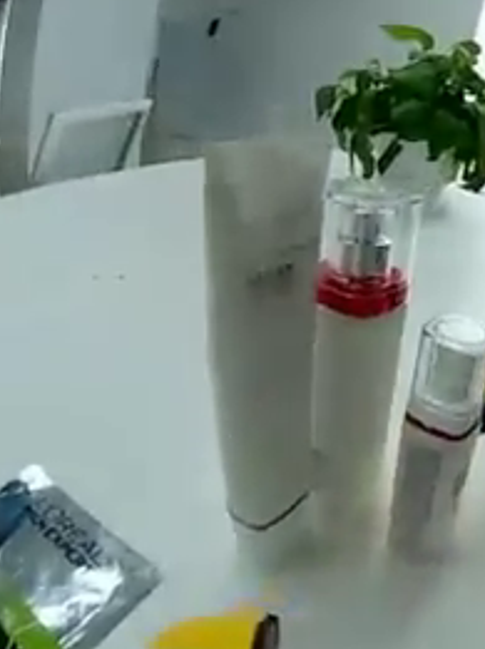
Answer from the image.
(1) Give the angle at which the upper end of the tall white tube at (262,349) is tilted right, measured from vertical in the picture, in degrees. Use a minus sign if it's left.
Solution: -1
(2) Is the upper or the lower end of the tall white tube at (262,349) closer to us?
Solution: Upper.
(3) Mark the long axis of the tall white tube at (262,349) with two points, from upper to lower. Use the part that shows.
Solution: (272,136) and (277,562)
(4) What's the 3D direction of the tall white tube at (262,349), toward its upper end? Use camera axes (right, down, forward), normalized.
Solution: x=-0.02, y=-0.91, z=-0.42
